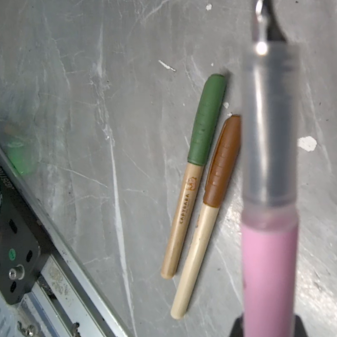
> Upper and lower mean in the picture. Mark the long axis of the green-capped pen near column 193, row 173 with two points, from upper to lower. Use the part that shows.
column 218, row 73 and column 167, row 278
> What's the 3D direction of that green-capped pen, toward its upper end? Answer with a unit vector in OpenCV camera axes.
x=0.23, y=-0.95, z=-0.20
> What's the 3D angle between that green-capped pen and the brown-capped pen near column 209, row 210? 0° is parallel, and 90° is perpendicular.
3 degrees
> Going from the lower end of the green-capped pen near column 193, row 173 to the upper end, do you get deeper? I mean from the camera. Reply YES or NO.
NO
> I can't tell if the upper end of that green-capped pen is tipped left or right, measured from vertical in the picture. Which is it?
Right
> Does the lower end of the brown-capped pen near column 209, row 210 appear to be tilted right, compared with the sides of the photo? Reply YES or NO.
NO
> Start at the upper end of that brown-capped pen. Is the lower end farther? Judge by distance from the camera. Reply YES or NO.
YES
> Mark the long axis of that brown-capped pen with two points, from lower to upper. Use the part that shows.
column 176, row 319 and column 238, row 115
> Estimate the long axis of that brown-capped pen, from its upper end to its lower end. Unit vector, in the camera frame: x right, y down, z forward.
x=-0.27, y=0.94, z=0.23
